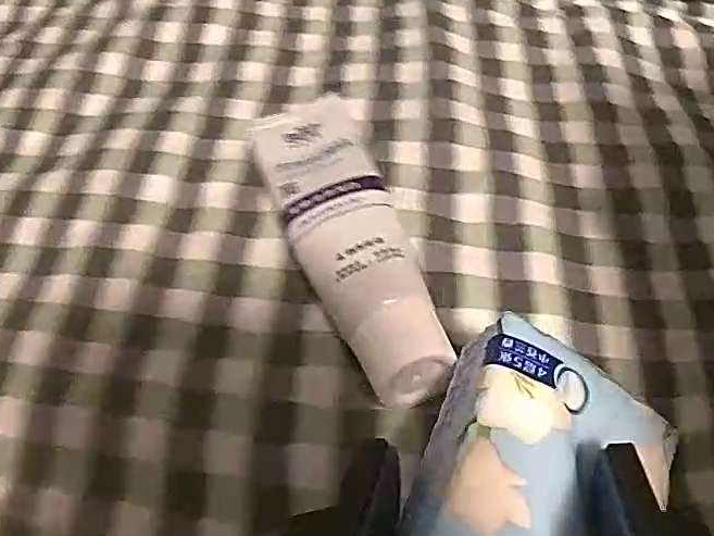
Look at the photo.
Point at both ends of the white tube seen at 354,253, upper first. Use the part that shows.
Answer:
289,106 and 423,399
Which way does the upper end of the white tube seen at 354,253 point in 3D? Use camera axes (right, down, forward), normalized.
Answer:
x=-0.31, y=-0.68, z=0.66
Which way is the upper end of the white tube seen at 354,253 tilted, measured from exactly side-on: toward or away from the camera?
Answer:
Away from the camera
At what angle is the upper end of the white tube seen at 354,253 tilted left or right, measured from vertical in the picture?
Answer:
Left by 25 degrees
